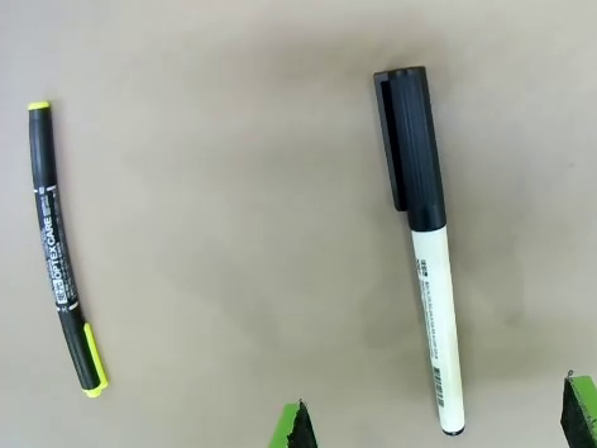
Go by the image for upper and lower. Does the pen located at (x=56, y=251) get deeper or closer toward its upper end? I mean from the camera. Closer.
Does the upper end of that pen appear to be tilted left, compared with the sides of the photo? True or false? True.
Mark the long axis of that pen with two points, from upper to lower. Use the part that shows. (x=37, y=102) and (x=97, y=395)
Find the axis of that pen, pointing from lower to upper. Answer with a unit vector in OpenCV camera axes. x=-0.04, y=-0.95, z=-0.30
